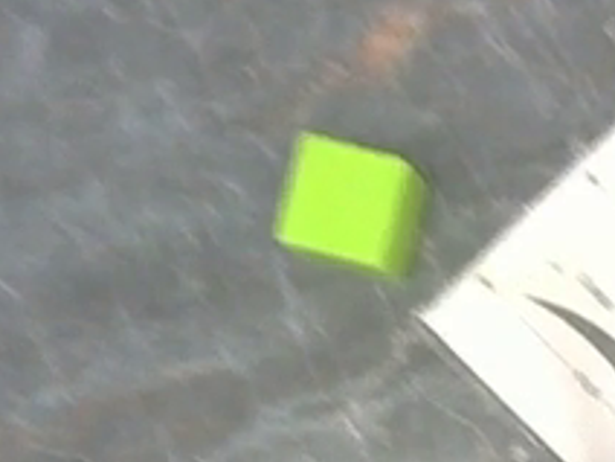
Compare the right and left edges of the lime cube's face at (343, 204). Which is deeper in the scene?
Left.
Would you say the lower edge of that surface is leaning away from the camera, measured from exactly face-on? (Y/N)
N
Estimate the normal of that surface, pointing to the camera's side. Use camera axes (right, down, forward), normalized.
x=-0.29, y=-0.18, z=-0.94
